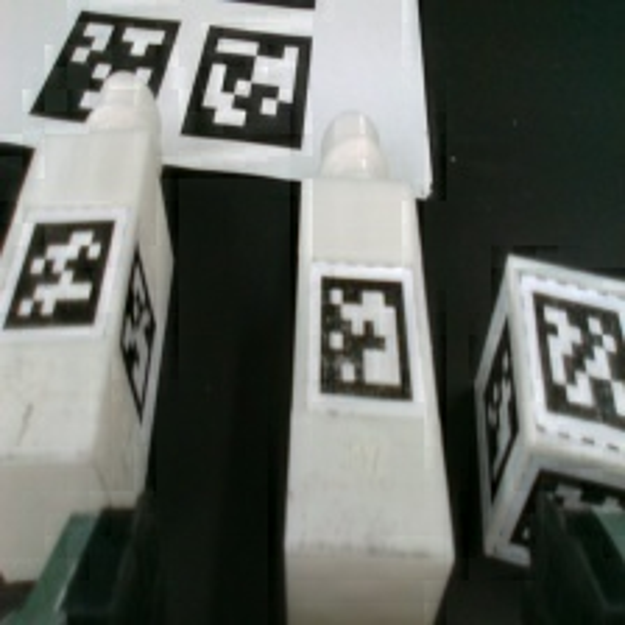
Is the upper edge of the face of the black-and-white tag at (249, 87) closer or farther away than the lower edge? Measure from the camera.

Farther away.

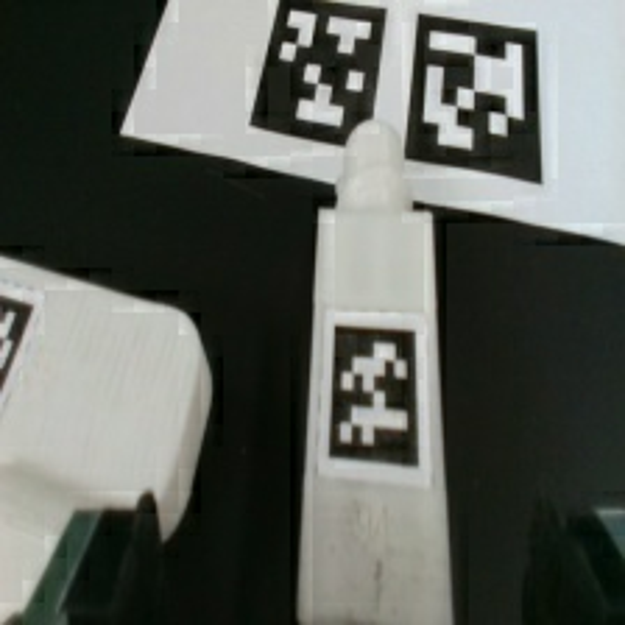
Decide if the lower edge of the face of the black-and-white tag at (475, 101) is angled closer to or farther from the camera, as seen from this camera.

Closer to the camera.

